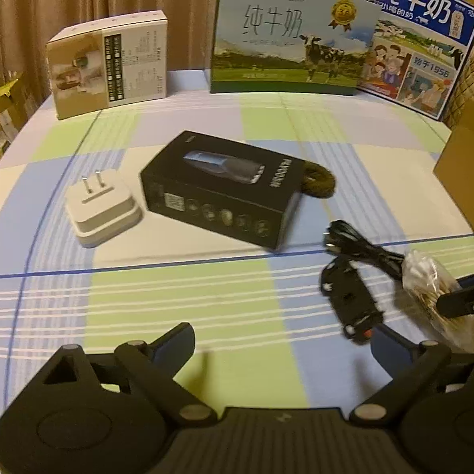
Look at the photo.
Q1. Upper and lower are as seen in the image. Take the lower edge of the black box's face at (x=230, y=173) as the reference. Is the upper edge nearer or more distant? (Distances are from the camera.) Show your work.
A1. Normal (right, down, forward): (0.05, -0.64, -0.76)
Result: More distant

